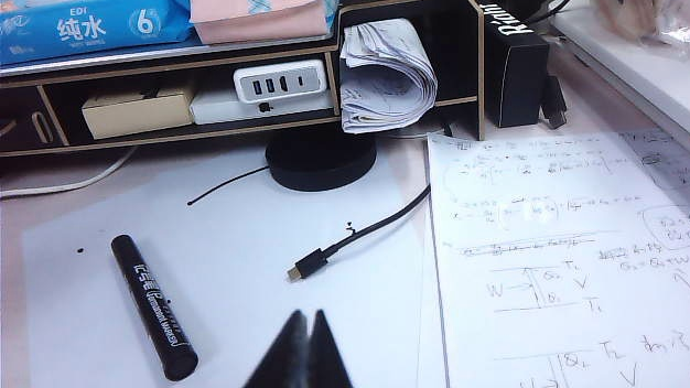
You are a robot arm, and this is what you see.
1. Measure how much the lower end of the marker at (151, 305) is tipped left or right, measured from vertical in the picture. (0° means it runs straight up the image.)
25° right.
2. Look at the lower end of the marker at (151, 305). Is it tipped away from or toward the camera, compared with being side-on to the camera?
Toward.
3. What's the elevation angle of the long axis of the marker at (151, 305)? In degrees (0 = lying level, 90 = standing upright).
1°.
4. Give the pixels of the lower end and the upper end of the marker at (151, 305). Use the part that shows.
(185, 377) and (119, 236)
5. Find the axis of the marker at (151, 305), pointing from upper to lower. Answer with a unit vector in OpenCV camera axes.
[0.56, 0.42, -0.71]
